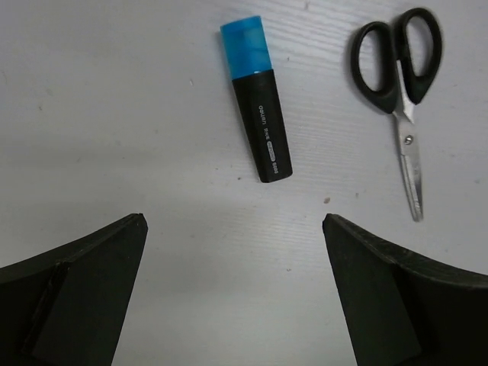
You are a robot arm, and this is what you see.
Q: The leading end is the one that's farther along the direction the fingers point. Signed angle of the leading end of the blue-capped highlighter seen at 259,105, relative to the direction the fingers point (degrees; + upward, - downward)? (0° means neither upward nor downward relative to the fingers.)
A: 60
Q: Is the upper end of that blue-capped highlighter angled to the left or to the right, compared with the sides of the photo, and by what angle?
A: left by 13°
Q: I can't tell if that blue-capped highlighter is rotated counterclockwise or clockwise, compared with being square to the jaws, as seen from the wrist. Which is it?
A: CCW
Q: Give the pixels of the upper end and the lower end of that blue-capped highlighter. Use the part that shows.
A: 239,20 and 277,180
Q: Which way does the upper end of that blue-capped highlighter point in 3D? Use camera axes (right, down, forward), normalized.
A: x=-0.25, y=-0.91, z=-0.33
